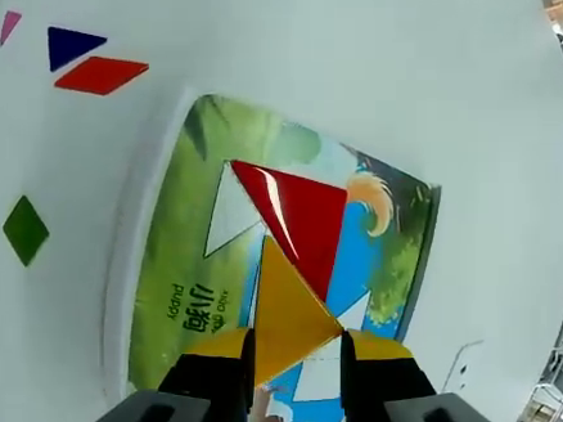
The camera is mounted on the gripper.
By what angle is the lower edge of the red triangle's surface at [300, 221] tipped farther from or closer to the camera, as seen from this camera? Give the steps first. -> Normal (right, down, forward): x=0.28, y=0.01, z=-0.96
Result: 3 deg farther
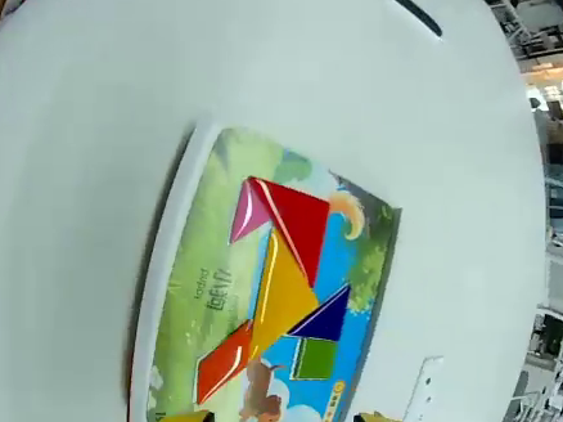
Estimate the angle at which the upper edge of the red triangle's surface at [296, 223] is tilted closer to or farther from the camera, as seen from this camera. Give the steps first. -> Normal (right, down, forward): x=0.40, y=-0.14, z=-0.91
Result: 6 deg farther
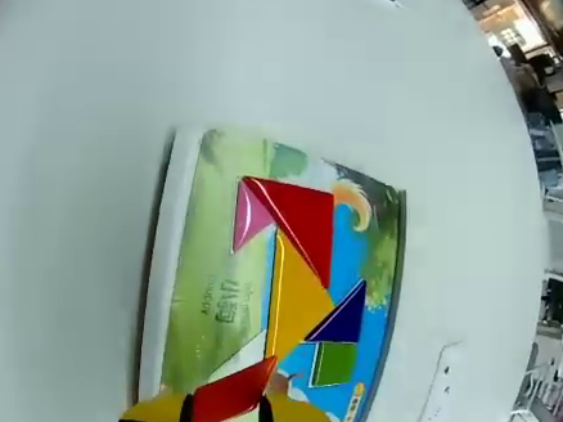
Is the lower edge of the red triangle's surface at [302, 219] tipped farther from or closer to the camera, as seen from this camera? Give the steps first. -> Normal (right, down, forward): x=0.38, y=-0.19, z=-0.90
Result: Closer
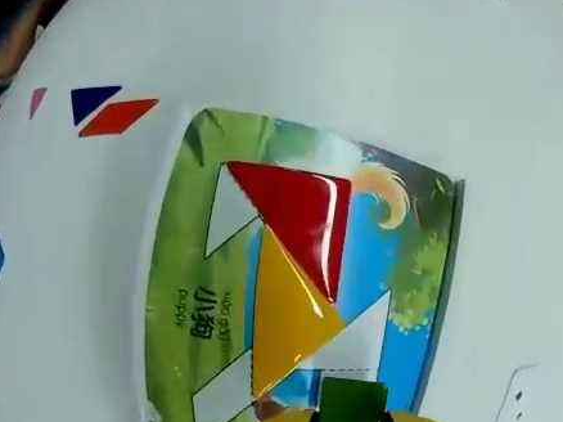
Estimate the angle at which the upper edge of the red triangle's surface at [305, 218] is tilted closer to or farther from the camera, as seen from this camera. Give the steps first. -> Normal (right, down, forward): x=0.06, y=-0.17, z=-0.98
Result: 8 deg farther
